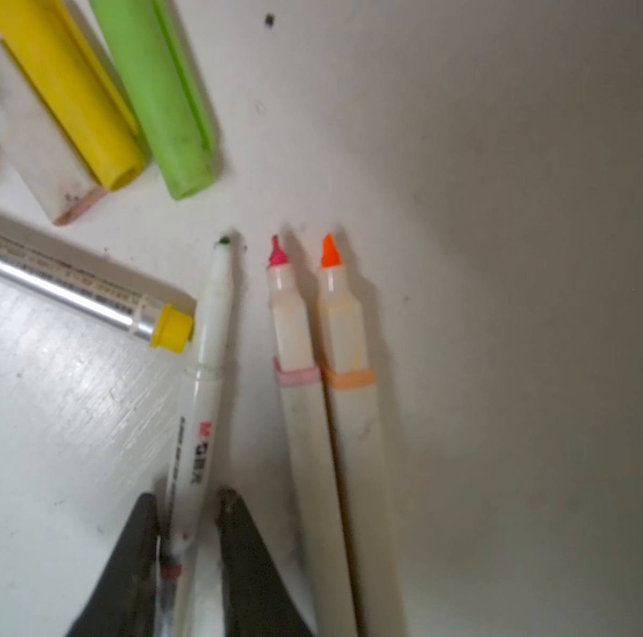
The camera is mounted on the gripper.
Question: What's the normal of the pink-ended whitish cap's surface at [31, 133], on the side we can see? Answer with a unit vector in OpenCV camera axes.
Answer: [0.26, 0.17, -0.95]

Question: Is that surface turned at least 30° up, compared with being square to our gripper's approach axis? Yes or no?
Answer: No

